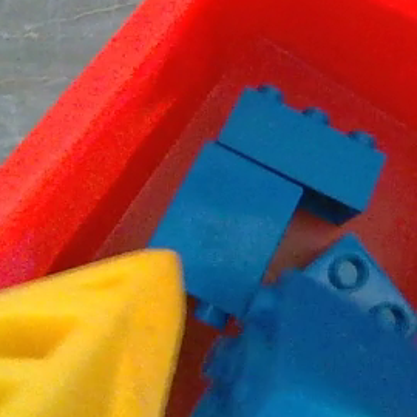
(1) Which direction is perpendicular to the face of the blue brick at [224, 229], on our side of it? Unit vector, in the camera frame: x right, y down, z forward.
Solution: (0.00, -0.19, -0.98)
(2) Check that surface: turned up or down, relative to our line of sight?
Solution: up
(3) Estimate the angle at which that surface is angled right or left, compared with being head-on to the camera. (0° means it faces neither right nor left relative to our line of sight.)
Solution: right by 1°
